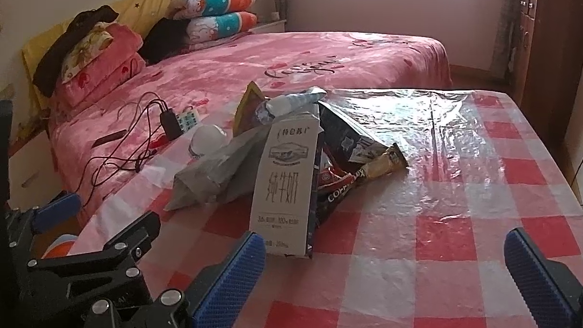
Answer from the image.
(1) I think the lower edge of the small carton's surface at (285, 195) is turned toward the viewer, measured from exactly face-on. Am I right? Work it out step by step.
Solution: Normal (right, down, forward): [-0.31, -0.45, -0.84]
Result: Yes
